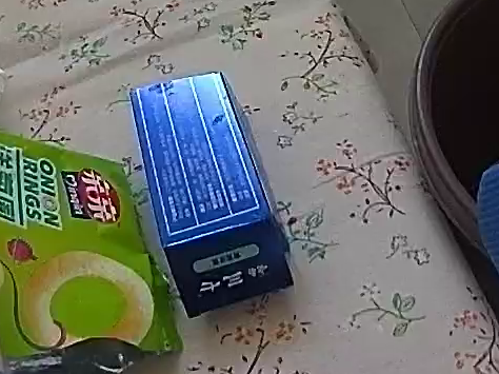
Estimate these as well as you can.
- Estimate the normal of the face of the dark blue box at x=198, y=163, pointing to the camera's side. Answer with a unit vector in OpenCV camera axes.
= x=-0.15, y=-0.54, z=-0.83
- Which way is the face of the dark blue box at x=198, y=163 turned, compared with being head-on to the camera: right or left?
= left
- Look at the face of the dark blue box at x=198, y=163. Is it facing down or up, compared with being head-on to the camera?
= up
